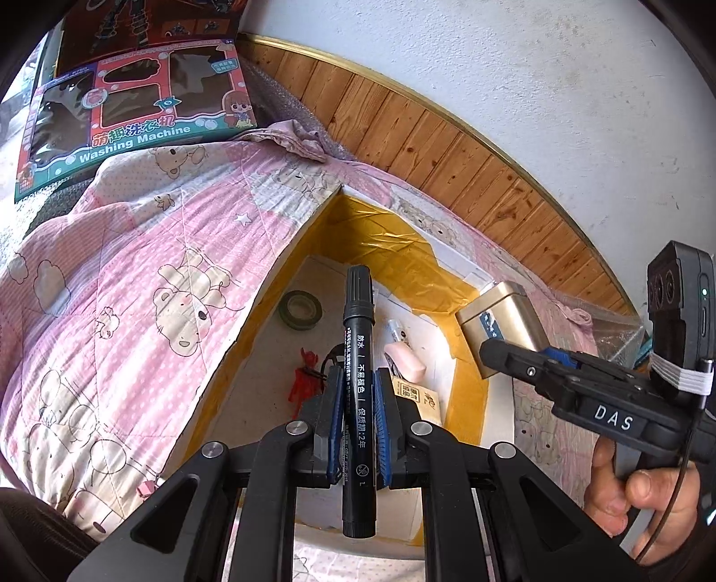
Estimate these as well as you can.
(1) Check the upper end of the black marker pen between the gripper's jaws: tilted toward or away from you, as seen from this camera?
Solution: away
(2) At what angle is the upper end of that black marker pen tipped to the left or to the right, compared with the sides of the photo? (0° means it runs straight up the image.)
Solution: 1° left
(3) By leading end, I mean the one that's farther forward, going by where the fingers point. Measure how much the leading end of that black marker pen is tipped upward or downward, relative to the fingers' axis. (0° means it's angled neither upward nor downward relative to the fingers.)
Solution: 43° up
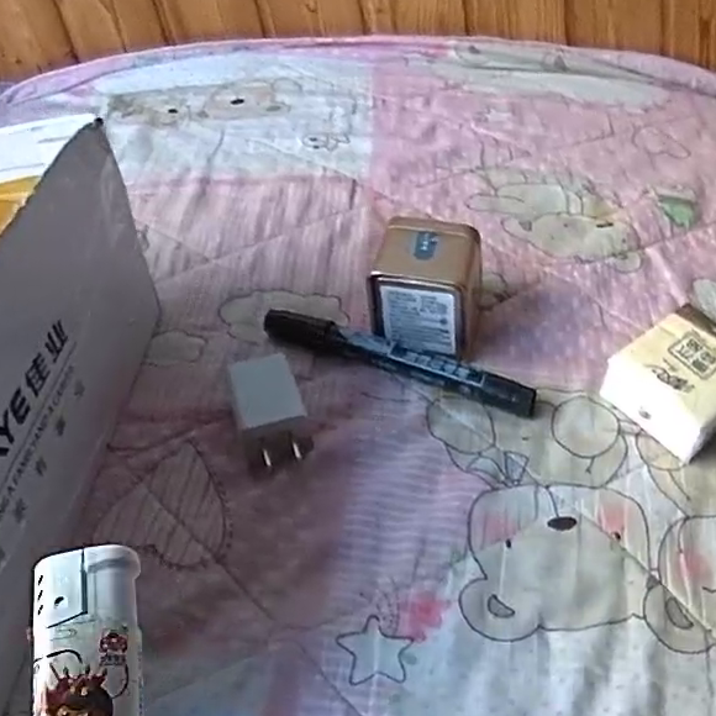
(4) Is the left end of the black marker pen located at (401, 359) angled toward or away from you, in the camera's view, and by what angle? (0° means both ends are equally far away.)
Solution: 16° away
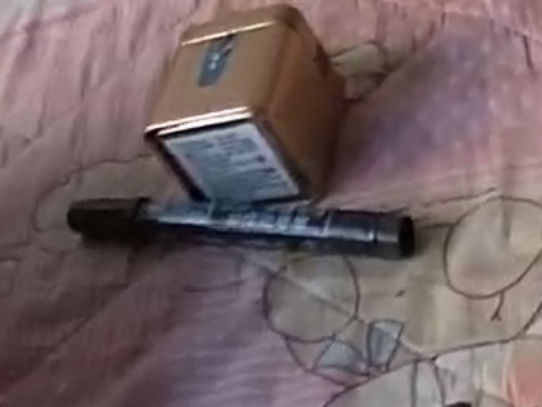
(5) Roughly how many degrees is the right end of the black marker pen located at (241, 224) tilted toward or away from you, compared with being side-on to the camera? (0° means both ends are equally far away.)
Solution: 36° toward
